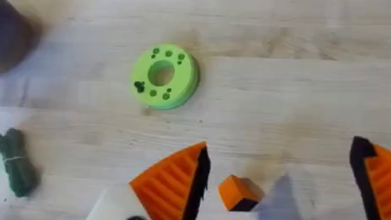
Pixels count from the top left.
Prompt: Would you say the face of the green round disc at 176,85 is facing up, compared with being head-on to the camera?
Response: yes

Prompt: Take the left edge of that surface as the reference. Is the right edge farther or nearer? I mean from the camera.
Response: nearer

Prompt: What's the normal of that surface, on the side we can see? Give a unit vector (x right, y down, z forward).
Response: [-0.37, -0.33, -0.87]

